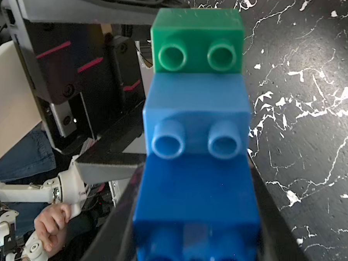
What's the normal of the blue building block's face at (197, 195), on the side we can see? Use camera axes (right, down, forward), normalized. x=-0.07, y=-0.69, z=-0.72
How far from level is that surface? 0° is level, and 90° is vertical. 74°.
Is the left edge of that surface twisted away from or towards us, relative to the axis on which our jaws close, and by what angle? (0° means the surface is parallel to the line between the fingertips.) 1° away.
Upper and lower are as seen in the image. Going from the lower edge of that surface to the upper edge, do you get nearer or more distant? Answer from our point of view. More distant.
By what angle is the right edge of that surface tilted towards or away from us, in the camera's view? 1° towards.
